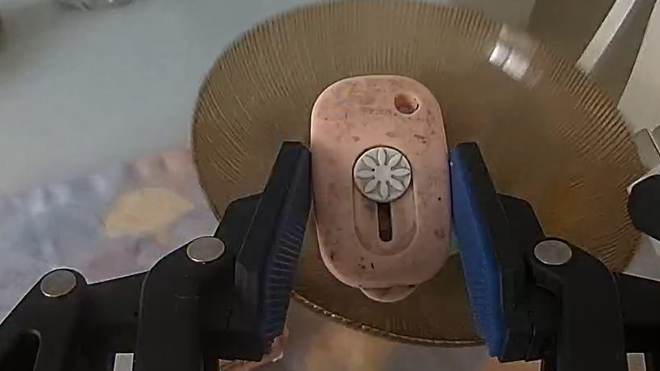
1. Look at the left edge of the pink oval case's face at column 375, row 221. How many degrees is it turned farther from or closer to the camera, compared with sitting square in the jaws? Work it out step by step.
Normal (right, down, forward): (-0.13, -0.09, -0.99)
Line between the fingertips: (1.00, 0.02, -0.08)
Result: 3° farther
